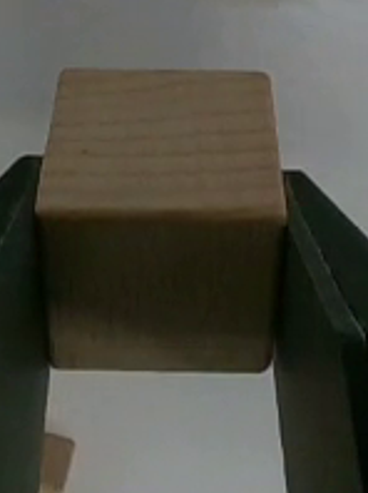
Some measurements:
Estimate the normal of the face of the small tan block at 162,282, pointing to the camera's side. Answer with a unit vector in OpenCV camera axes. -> (-0.02, 0.70, -0.71)
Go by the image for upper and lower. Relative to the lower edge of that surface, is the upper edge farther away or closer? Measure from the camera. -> closer
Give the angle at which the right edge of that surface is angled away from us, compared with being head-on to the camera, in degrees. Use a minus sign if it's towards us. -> -3
